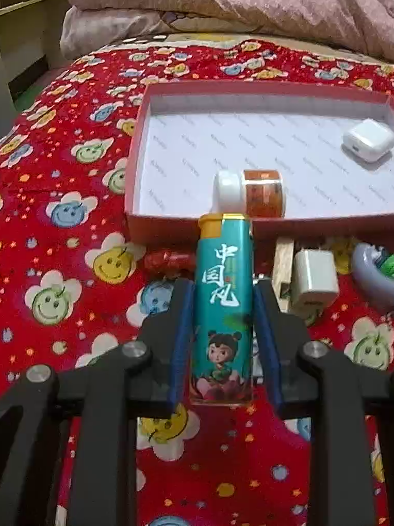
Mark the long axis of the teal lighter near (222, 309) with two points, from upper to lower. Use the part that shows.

(225, 213) and (219, 404)

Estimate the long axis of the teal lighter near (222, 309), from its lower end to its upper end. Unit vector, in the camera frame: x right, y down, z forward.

x=0.06, y=-0.93, z=0.36

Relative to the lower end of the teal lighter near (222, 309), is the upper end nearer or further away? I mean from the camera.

further away

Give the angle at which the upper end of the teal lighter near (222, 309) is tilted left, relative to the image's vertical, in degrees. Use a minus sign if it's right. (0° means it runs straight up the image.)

-2

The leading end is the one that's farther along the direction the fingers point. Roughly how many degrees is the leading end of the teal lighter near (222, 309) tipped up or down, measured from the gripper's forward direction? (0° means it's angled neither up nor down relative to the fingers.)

up by 44°

